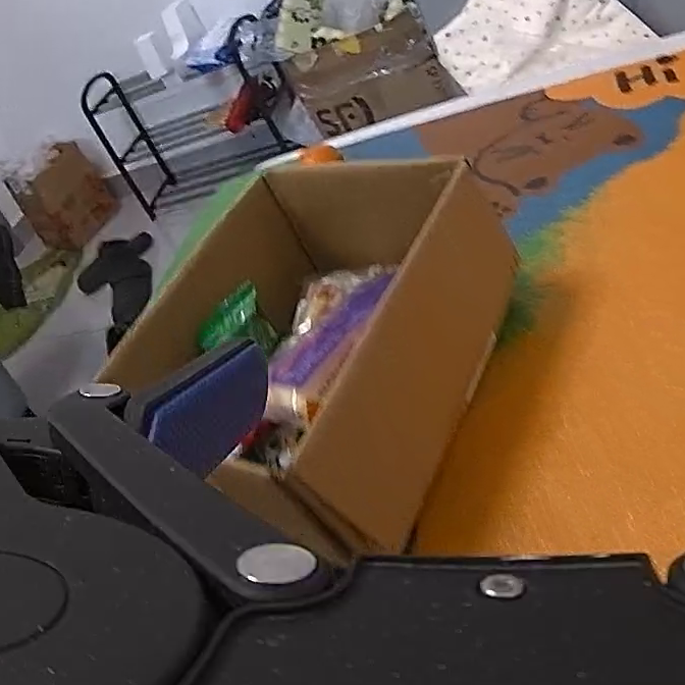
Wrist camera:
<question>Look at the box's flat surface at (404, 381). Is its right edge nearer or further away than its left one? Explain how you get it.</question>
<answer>Normal (right, down, forward): [0.74, 0.00, -0.68]
Result: further away</answer>
